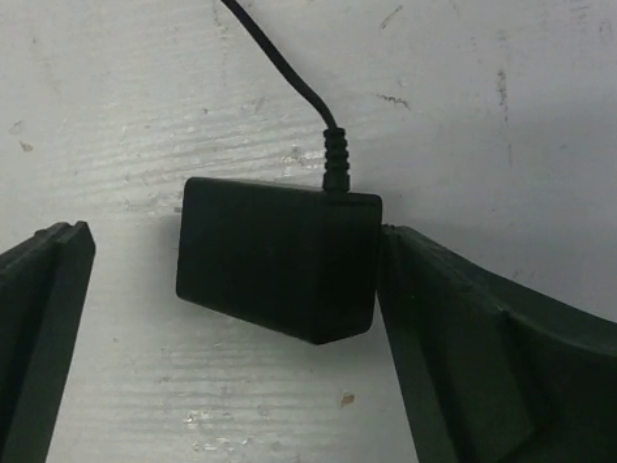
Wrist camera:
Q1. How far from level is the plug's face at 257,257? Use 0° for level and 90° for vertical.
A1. 18 deg

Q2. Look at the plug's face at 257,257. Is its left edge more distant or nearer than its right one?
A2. more distant

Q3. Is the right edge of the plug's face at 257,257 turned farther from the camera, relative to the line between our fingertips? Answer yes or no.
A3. no

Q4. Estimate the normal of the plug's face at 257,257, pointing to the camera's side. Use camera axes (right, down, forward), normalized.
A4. (-0.41, 0.06, -0.91)

